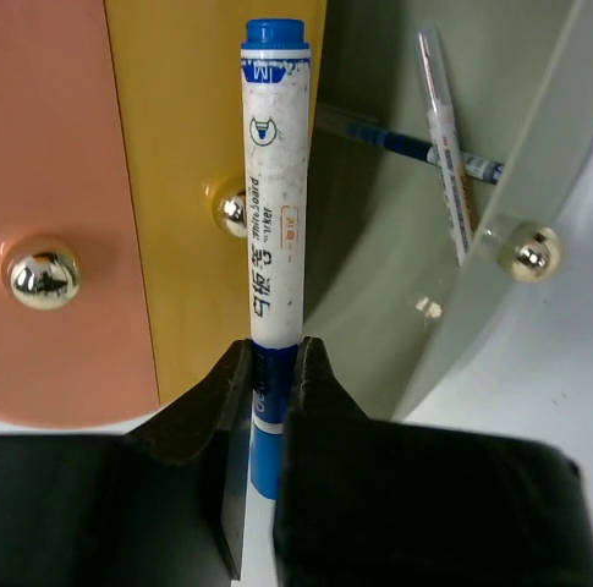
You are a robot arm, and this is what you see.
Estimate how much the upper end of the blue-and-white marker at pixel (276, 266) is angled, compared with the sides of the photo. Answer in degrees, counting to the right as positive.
2

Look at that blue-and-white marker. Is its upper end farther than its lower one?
no

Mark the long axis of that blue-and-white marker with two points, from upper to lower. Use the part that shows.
(283, 19) and (270, 498)

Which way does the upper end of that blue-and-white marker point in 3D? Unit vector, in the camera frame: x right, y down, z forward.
[0.05, -0.87, -0.50]

